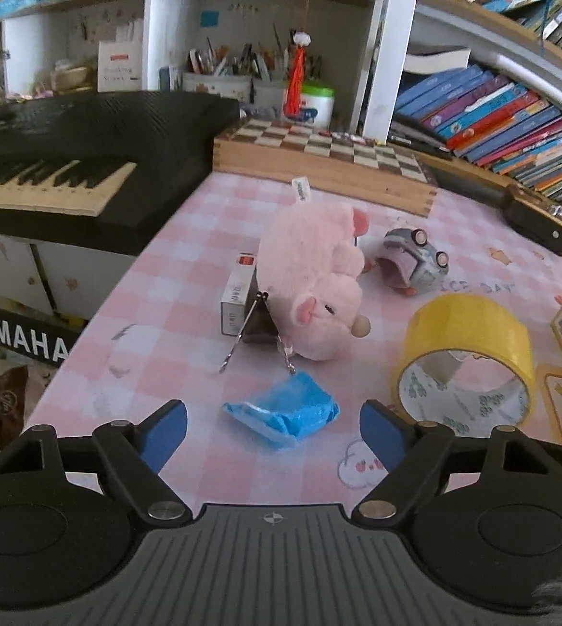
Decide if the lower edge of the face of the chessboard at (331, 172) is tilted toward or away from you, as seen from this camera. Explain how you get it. Normal (right, down, forward): (-0.15, 0.57, -0.81)
Result: away from me
